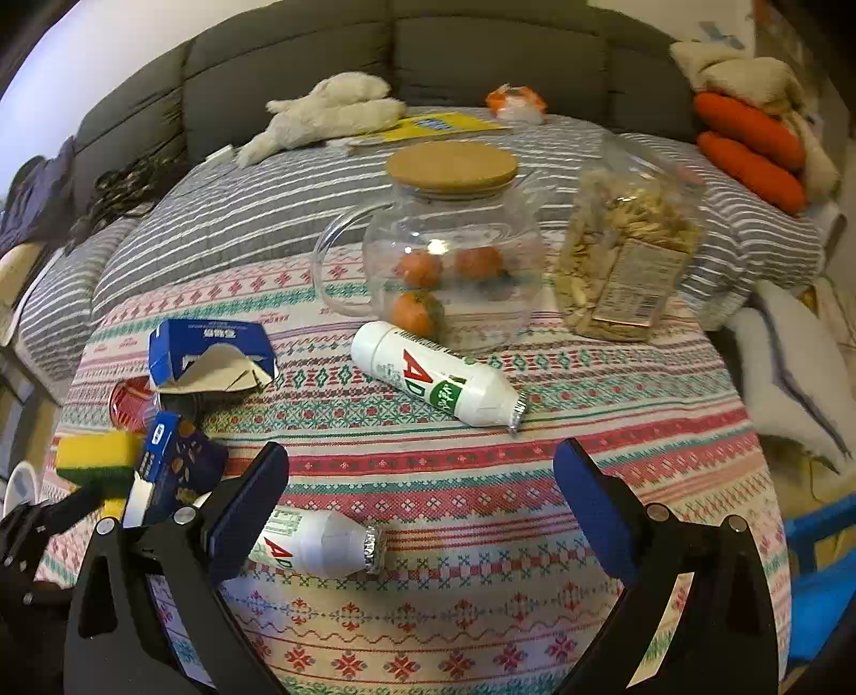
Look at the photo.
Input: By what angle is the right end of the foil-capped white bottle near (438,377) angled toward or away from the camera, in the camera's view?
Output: toward by 14°
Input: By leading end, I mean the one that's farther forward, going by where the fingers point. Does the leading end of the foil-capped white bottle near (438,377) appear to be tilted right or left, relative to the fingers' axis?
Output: left
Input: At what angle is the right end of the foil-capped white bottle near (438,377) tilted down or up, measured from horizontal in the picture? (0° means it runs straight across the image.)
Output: down by 27°
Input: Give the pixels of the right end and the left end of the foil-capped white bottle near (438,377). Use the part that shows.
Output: (522,419) and (355,335)
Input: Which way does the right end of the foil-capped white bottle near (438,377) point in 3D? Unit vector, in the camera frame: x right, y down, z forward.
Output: [0.86, 0.41, -0.29]
